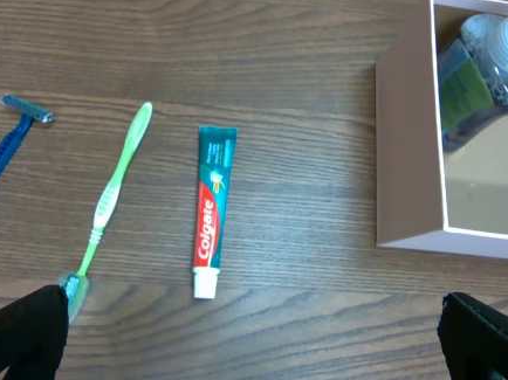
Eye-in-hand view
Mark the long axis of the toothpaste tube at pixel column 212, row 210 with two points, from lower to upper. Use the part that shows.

column 202, row 298 and column 221, row 127

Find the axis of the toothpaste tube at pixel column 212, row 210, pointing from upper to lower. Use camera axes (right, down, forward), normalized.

[-0.08, 0.97, -0.23]

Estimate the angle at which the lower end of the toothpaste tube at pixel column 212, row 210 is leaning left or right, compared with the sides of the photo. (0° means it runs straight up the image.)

left by 6 degrees

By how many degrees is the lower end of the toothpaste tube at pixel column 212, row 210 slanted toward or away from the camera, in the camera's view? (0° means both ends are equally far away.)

toward by 10 degrees

